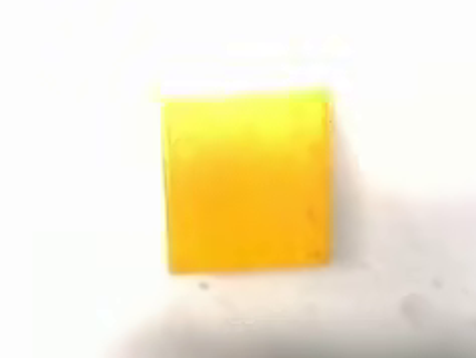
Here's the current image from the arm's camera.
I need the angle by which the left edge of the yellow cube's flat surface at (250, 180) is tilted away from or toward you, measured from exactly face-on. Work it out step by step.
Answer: Normal (right, down, forward): x=0.07, y=0.03, z=-1.00
Result: Toward by 5 degrees
